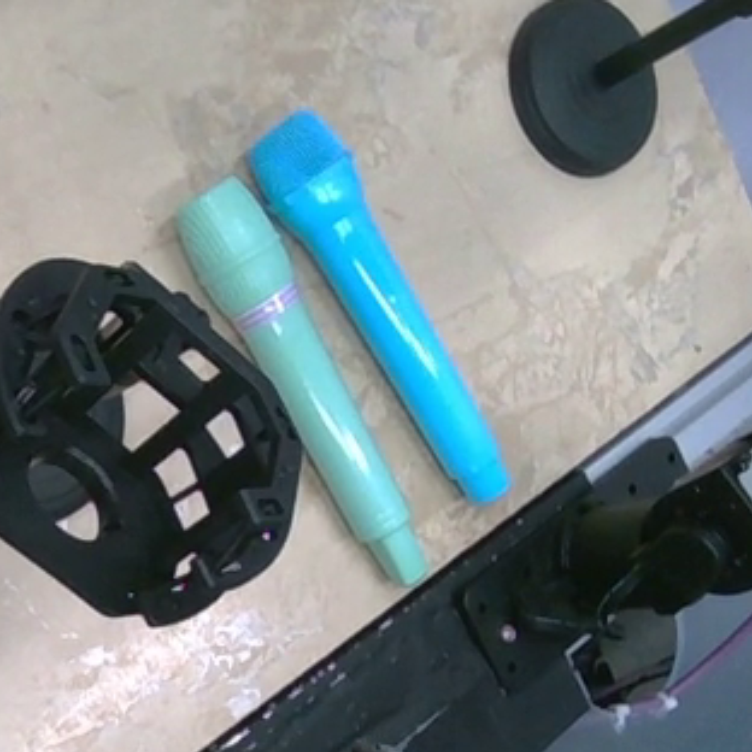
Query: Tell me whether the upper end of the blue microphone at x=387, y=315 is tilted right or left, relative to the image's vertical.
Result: left
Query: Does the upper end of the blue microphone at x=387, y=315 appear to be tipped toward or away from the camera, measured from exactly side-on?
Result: toward the camera
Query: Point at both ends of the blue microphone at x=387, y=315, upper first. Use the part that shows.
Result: x=273, y=128 and x=497, y=497
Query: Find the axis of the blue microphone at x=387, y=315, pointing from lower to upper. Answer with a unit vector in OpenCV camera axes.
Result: x=-0.51, y=-0.82, z=-0.26
